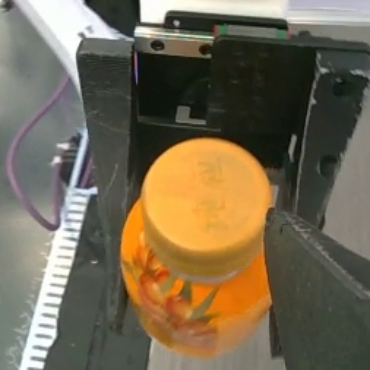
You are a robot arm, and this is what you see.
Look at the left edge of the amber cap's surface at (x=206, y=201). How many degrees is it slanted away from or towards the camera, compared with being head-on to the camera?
3 degrees towards
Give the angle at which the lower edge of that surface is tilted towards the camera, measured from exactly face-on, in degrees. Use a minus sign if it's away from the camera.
20
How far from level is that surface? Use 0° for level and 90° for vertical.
8 degrees
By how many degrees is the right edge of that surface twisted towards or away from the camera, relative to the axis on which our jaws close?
4 degrees towards
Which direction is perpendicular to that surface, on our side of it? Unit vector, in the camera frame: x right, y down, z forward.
x=0.02, y=-0.37, z=-0.93
